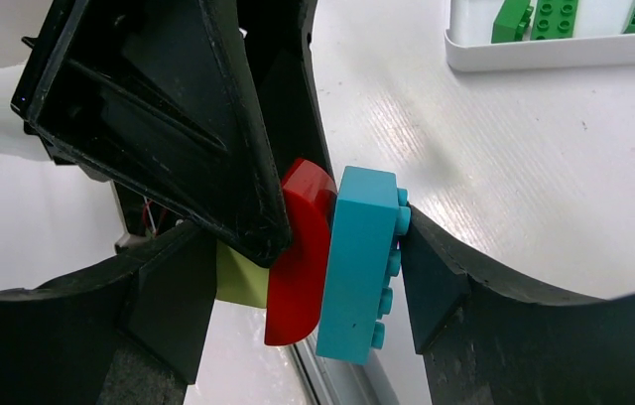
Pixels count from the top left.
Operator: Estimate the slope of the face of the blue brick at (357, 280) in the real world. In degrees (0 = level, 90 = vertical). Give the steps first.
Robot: Normal (right, down, forward): [-0.16, 0.27, -0.95]
Up: [-0.34, -0.20, -0.92]
Result: 29 degrees
